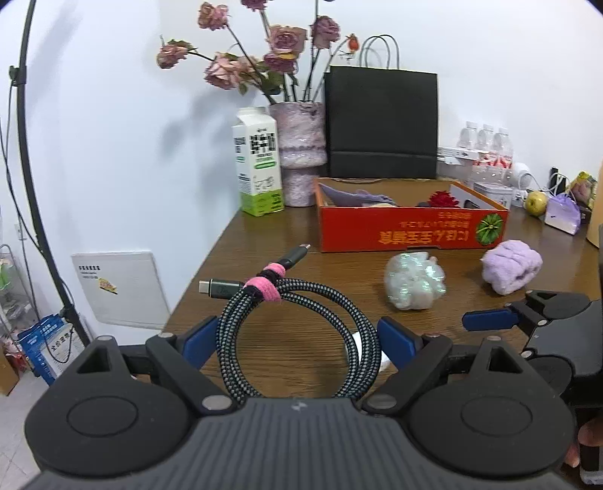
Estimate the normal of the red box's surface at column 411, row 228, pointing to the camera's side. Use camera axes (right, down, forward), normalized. (-0.01, 0.46, -0.89)
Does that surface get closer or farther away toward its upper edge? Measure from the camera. closer
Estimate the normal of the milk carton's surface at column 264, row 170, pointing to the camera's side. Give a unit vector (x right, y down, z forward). (0.58, 0.30, -0.76)
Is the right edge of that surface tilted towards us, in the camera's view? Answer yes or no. no
